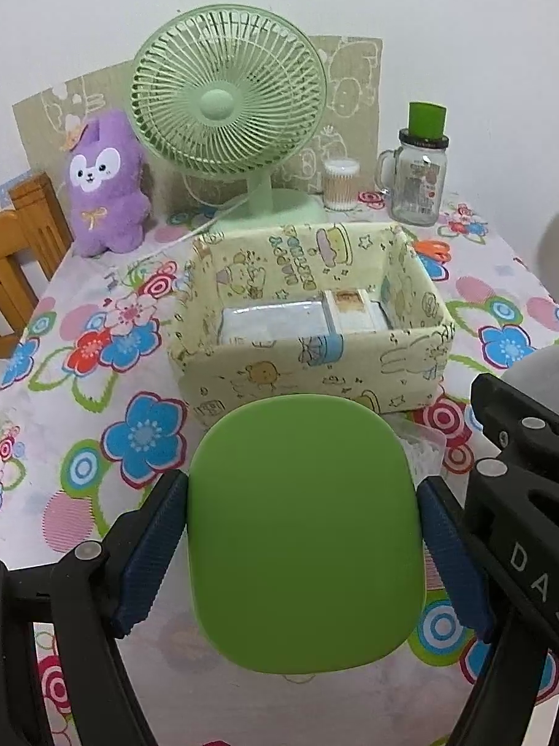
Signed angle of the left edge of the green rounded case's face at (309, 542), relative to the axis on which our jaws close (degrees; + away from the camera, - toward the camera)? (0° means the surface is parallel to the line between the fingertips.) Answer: 1
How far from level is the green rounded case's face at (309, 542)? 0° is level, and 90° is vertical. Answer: 12°
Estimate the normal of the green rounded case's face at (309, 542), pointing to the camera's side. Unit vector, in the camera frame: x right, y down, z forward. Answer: x=-0.06, y=-0.46, z=-0.89
